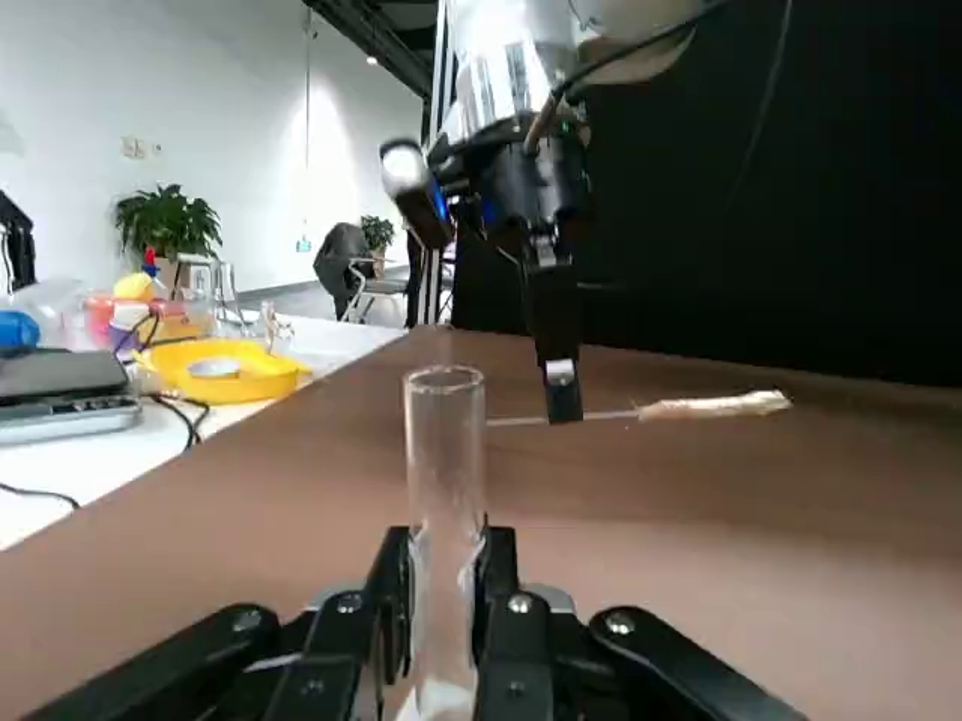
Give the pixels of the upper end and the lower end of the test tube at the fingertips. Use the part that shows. column 447, row 367 and column 441, row 720
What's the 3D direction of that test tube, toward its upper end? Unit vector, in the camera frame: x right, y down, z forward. (0.03, -0.99, -0.12)
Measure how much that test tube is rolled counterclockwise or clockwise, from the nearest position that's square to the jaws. 2 deg clockwise
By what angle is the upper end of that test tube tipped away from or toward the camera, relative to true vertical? 6 deg away
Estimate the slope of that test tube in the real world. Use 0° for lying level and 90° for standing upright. 83 deg
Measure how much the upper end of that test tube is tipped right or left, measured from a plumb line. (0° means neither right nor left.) 3 deg left
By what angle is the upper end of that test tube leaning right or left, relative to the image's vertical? 1 deg right
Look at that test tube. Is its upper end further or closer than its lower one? Closer
